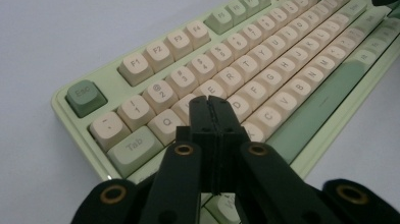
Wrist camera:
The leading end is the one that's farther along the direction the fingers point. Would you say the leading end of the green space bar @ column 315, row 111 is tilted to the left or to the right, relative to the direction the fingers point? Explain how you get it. Ends: upper column 358, row 62; lower column 278, row 153
Axis, lower to upper (right, down, forward): x=0.71, y=-0.56, z=0.43
Fingers: x=-0.07, y=-0.34, z=0.94
Result: to the right
